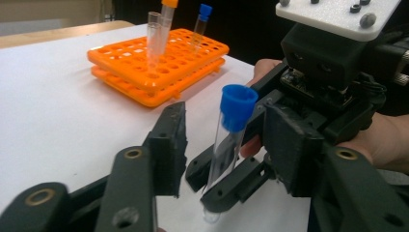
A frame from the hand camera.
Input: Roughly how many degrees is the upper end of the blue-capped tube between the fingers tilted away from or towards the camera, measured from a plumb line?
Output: Towards the camera by 1°
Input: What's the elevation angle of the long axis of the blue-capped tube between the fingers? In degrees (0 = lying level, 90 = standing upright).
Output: 85°
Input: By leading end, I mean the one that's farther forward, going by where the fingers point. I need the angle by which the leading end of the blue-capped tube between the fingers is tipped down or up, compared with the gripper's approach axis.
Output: Down by 71°
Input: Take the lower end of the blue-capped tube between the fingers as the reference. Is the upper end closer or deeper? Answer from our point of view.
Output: Closer
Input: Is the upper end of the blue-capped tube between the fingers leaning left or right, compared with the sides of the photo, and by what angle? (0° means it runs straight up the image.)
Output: Right by 15°
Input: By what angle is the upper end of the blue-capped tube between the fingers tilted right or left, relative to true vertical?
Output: Left by 5°
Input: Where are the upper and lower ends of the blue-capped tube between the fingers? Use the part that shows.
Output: <242, 86> and <213, 194>
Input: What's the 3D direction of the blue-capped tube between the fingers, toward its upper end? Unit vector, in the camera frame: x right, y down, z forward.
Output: x=0.13, y=-0.79, z=-0.59
